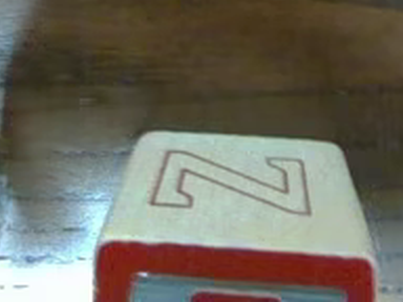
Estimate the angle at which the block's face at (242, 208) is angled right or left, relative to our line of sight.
4° right
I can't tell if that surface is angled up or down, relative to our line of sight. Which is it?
up
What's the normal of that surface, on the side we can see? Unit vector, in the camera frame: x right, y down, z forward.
x=0.02, y=-0.88, z=-0.47
